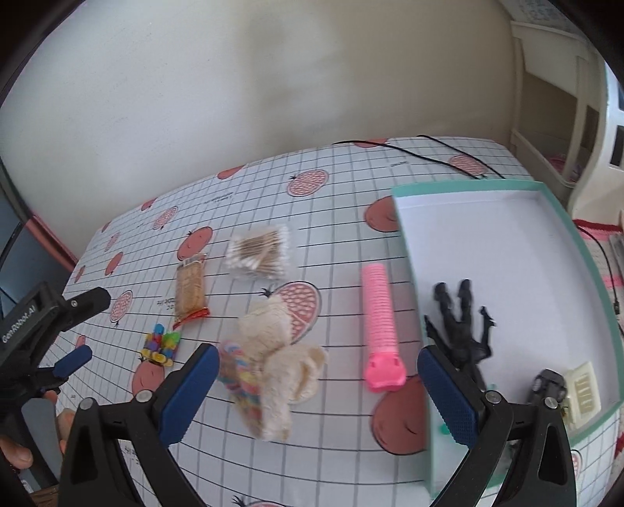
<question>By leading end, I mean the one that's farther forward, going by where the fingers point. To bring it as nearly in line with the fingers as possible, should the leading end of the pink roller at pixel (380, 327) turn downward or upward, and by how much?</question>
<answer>Turn it down by 38 degrees.</answer>
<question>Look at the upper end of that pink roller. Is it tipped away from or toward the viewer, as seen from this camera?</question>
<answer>Away.</answer>
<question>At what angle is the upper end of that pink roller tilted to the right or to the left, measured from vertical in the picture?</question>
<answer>Left by 6 degrees.</answer>
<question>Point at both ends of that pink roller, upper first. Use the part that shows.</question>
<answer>(372, 263) and (386, 391)</answer>
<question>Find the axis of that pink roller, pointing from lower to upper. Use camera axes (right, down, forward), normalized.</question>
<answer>x=0.04, y=-0.74, z=0.68</answer>
